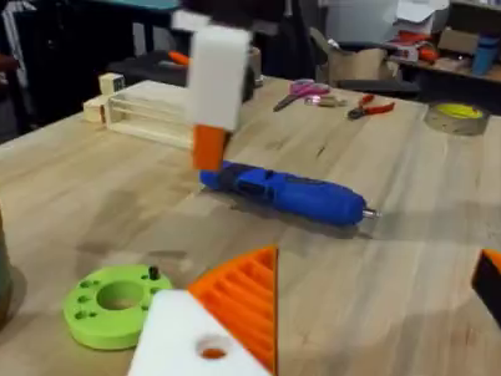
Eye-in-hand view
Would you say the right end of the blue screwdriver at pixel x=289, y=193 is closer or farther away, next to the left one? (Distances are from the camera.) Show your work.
Ends: right x=377, y=217; left x=202, y=169
Axis, left to right (right, down, forward): [0.87, 0.24, -0.43]
Result: Closer.
